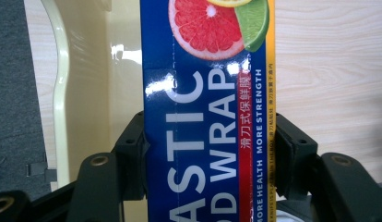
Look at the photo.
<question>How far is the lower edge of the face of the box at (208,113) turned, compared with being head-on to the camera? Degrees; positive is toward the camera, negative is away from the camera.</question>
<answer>-2</answer>
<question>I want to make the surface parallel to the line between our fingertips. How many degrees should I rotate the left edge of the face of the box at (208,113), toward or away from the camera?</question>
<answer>Turn it 2° away from the camera.</answer>
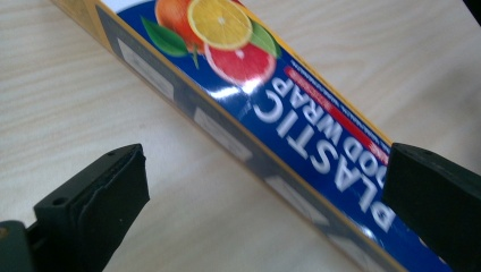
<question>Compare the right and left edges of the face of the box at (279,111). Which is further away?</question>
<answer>The right edge.</answer>
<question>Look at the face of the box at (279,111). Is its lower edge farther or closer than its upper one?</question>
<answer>Closer.</answer>
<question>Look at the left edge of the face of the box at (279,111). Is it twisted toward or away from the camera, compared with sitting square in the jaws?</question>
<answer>Toward the camera.</answer>
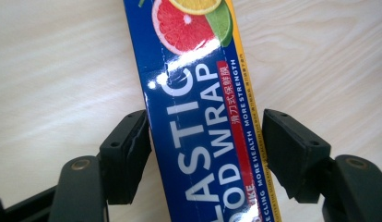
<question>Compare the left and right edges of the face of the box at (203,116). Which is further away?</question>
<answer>The right edge.</answer>
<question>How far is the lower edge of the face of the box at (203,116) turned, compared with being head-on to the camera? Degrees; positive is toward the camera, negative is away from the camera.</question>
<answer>3</answer>
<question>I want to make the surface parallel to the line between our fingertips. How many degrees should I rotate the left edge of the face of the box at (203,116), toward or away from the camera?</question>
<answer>Turn it 7° away from the camera.</answer>
